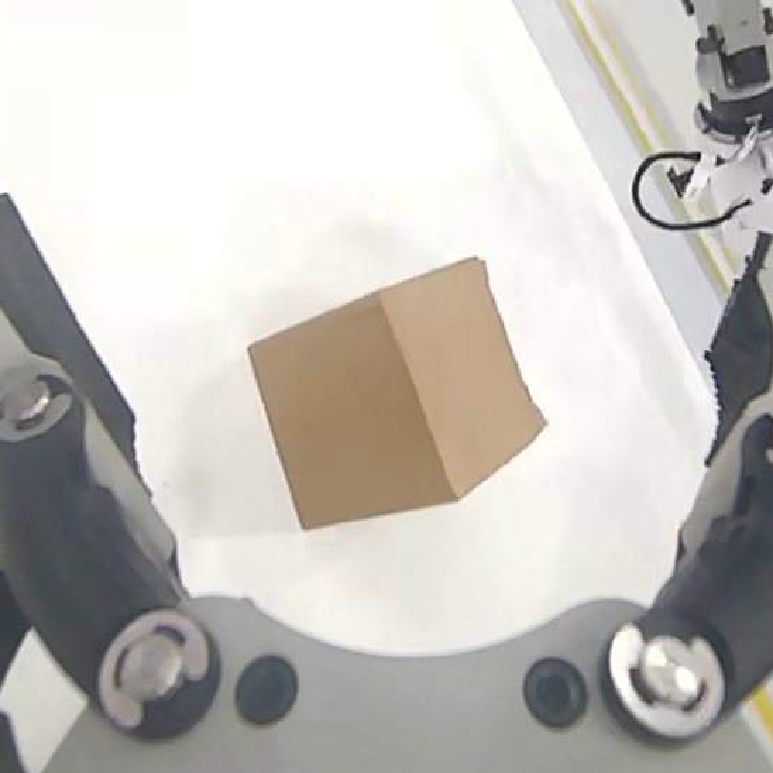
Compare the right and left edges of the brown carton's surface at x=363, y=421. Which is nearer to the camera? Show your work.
Normal (right, down, forward): x=-0.54, y=0.32, z=-0.78
Result: Right

